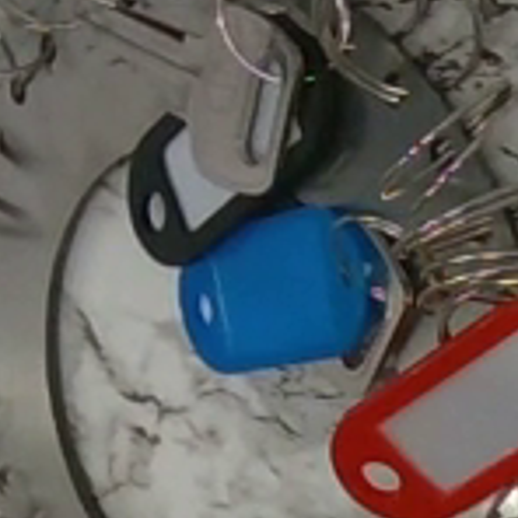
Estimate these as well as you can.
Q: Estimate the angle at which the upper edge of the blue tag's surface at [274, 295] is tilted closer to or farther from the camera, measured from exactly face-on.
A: 7 deg closer to the camera
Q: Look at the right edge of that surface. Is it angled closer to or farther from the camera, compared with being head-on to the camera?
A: closer to the camera
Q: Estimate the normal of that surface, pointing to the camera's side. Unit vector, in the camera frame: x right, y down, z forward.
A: x=-0.80, y=0.06, z=-0.59
